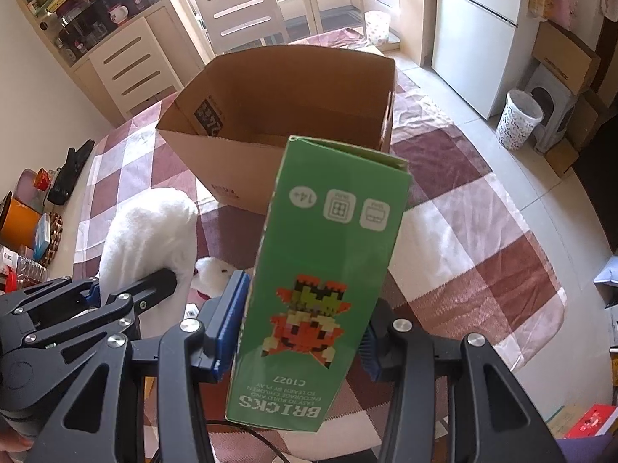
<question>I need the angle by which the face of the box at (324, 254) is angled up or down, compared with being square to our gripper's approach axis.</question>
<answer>up by 9°</answer>
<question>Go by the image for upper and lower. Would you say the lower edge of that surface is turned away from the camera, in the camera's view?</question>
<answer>yep</answer>
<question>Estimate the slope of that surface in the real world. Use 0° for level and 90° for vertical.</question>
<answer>35°</answer>
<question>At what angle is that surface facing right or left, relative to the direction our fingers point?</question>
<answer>0°</answer>
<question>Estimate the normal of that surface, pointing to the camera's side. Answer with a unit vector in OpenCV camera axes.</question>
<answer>[0.05, 0.20, -0.98]</answer>
